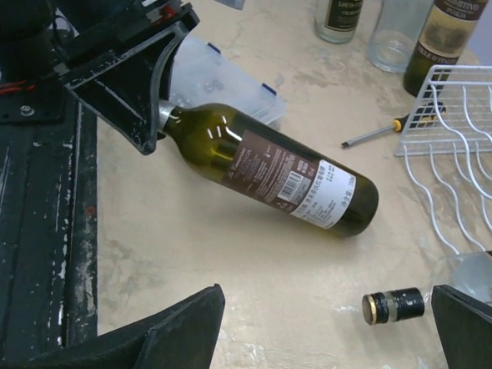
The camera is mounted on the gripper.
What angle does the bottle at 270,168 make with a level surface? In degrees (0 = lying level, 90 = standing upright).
21 degrees
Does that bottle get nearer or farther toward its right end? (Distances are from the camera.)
farther
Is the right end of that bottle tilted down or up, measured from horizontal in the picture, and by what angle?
26 degrees down
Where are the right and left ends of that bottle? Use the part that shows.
372,218 and 155,111
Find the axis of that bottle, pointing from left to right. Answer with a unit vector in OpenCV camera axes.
(0.90, 0.42, 0.13)
